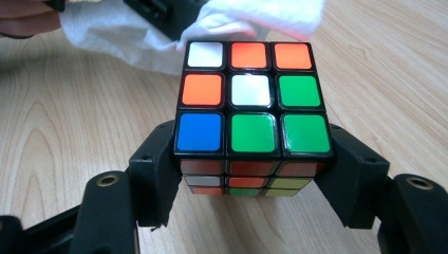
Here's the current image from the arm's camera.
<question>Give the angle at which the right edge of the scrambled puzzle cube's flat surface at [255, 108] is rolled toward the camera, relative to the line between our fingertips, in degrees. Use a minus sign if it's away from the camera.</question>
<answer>1</answer>
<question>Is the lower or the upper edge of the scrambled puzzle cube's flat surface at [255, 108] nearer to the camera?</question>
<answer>lower</answer>
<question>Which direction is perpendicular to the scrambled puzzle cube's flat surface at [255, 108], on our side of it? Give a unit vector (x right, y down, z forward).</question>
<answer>(0.00, -0.47, -0.89)</answer>
